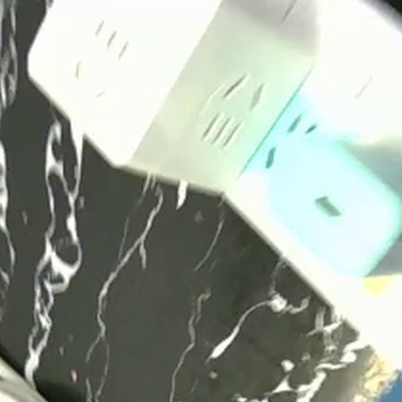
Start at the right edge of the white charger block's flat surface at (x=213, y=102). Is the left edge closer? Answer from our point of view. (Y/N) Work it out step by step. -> Normal (right, down, forward): (0.58, 0.58, -0.57)
Result: Y
